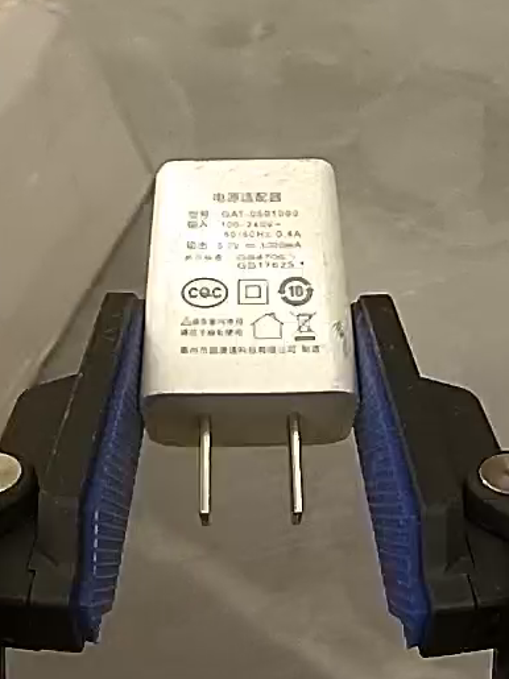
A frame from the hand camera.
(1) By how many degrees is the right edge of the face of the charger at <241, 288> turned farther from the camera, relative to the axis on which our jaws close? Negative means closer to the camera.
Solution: -3
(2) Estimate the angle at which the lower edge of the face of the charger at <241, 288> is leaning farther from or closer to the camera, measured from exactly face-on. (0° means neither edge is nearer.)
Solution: 31 deg closer
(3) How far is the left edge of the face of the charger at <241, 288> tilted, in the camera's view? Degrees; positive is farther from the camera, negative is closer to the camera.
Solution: 3
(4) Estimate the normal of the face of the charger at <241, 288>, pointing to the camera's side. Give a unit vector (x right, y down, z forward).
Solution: [-0.04, -0.46, -0.89]
